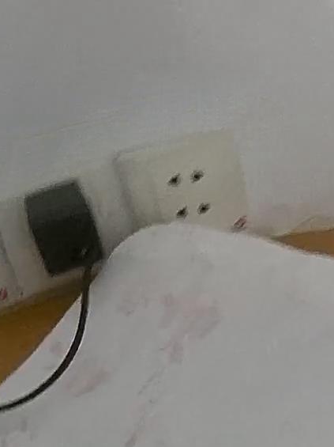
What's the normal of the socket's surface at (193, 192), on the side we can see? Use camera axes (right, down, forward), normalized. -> (0.27, 0.21, -0.94)
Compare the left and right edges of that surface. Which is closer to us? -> the left edge
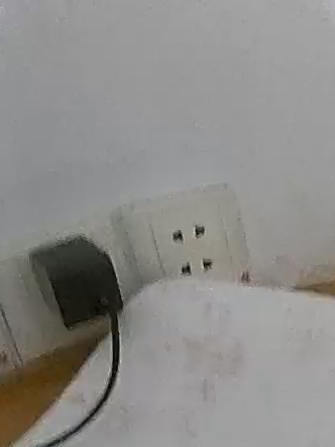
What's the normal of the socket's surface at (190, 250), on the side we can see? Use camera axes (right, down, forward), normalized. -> (0.35, 0.03, -0.94)
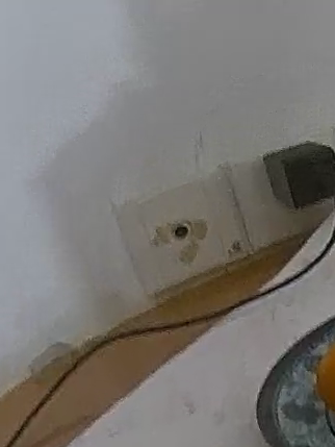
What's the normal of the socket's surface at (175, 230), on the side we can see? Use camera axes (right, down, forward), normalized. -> (-0.01, 0.03, -1.00)
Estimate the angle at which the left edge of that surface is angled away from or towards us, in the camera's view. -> 0°
